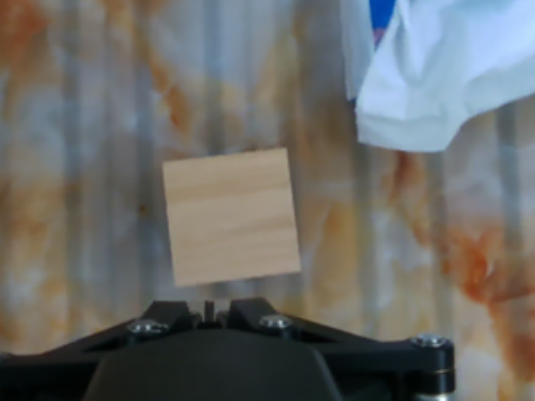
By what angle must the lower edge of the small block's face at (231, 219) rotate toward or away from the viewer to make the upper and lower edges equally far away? turn it 3° toward the viewer
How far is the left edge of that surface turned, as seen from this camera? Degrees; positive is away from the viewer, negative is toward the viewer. 0
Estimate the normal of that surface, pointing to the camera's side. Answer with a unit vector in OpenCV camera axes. [0.05, 0.02, -1.00]
